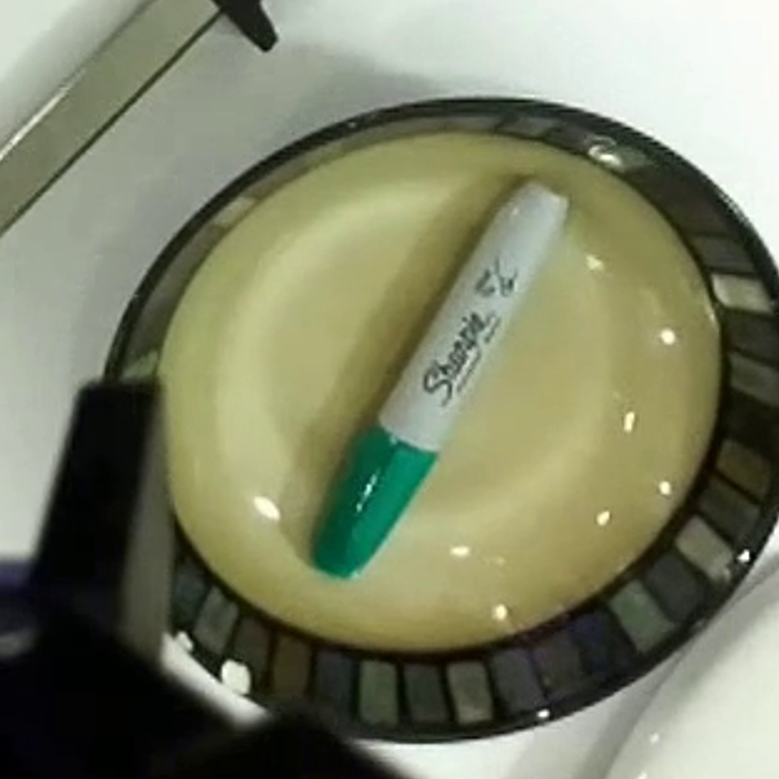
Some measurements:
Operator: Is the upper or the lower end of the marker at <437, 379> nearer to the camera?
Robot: upper
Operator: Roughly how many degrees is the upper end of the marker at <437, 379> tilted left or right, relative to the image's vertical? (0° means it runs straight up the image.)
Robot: right by 29°
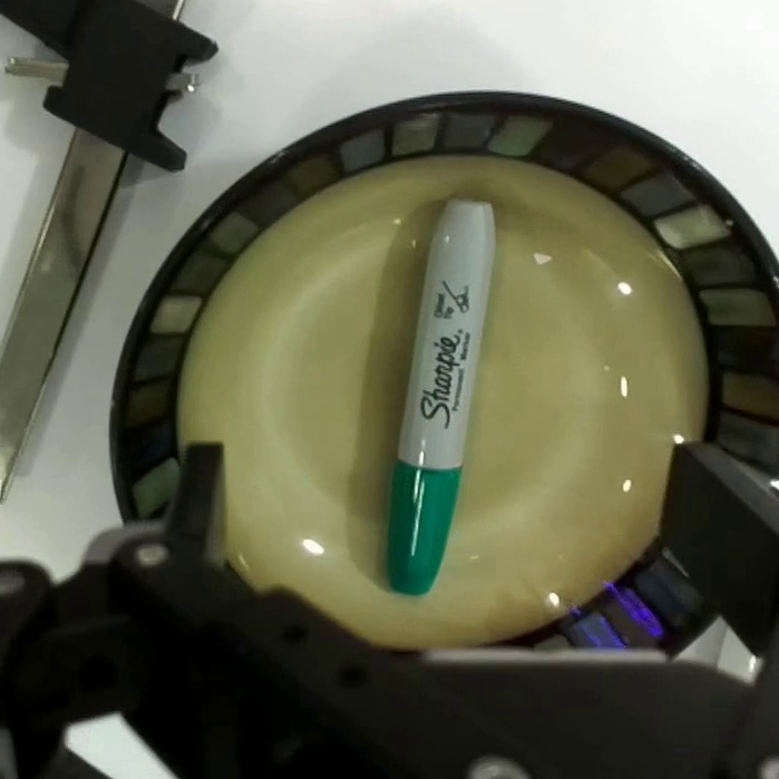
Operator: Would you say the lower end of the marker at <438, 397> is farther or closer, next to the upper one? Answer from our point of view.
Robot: farther
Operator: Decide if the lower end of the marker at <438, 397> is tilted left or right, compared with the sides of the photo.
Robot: left
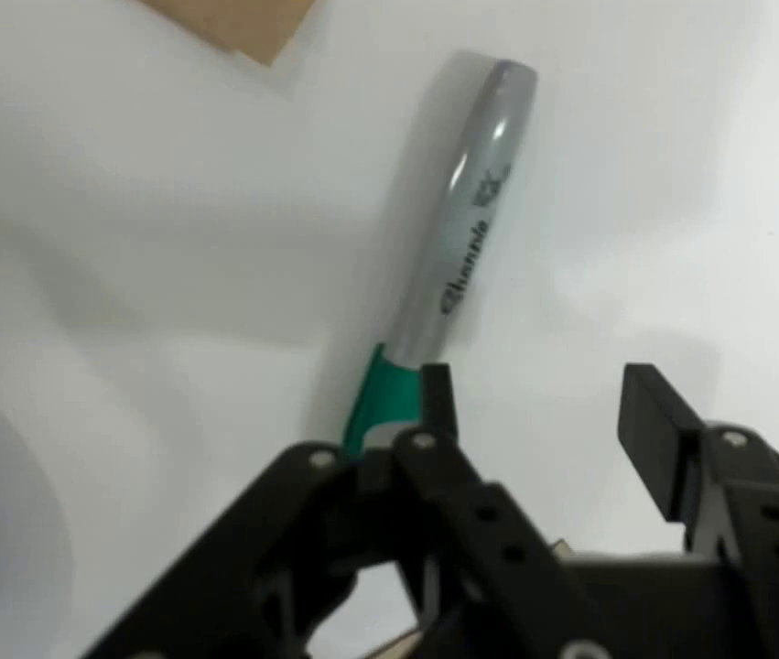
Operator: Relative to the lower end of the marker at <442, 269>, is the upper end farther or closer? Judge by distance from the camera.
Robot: closer
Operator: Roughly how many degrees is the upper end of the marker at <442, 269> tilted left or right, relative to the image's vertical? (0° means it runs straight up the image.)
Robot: right by 21°
